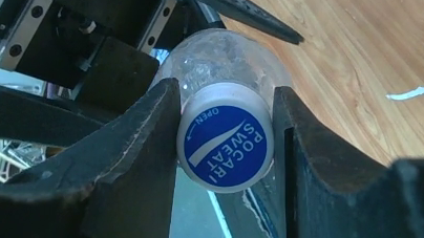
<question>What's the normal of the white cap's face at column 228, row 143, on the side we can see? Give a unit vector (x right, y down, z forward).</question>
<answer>(-0.08, 0.36, -0.93)</answer>
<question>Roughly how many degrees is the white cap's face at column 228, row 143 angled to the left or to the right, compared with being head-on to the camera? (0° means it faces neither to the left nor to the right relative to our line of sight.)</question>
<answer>left by 3°</answer>
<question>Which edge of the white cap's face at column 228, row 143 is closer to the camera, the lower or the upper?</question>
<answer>upper</answer>
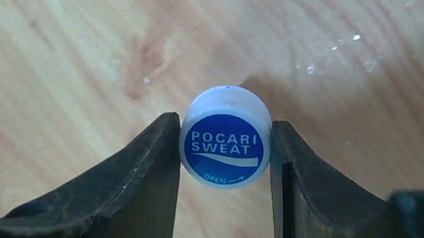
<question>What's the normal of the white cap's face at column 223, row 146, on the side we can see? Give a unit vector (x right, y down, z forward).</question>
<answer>(-0.10, 0.15, -0.98)</answer>
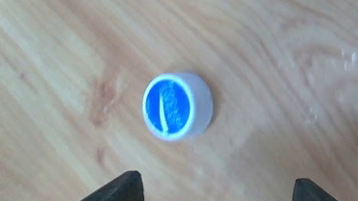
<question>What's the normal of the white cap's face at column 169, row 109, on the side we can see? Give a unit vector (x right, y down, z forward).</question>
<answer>(-0.56, 0.04, -0.83)</answer>
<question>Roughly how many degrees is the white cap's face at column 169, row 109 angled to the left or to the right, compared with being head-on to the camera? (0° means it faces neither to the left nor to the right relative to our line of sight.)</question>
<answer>left by 35°</answer>
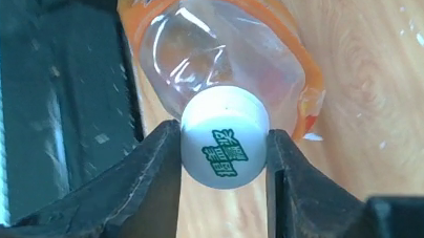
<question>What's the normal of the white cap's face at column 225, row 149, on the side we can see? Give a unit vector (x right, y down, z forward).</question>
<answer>(-0.03, 0.48, -0.88)</answer>
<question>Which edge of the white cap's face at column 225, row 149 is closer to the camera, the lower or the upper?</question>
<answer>upper</answer>
